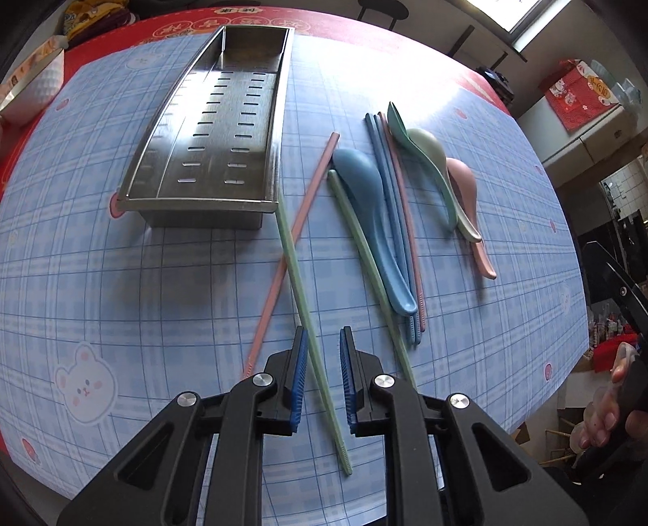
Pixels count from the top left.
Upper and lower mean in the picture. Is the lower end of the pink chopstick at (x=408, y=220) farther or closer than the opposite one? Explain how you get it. Ends: lower (x=423, y=331); upper (x=381, y=111)
Axis, upper to lower (right, down, forward): [0.05, 0.96, -0.28]
Result: Closer.
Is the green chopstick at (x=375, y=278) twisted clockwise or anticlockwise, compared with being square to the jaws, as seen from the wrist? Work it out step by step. Ends: upper (x=329, y=170); lower (x=413, y=388)
Axis, lower to upper (right, down, forward): [-0.34, -0.92, 0.18]
Fingers: [-0.02, -0.24, 0.97]
Result: Anticlockwise.
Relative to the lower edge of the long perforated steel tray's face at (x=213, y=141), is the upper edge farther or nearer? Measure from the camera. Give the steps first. Normal (right, down, forward): [0.28, -0.29, -0.92]
Result: Farther.
